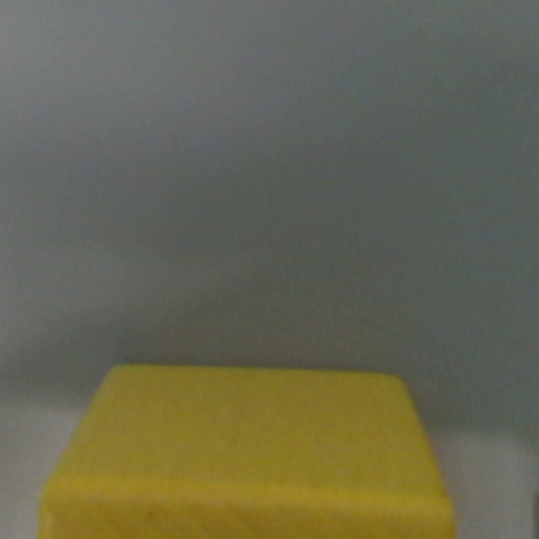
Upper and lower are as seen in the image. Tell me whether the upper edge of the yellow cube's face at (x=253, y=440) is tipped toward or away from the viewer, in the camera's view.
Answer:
Away.
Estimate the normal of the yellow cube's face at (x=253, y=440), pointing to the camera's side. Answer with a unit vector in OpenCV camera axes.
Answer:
(0.04, -0.98, -0.20)
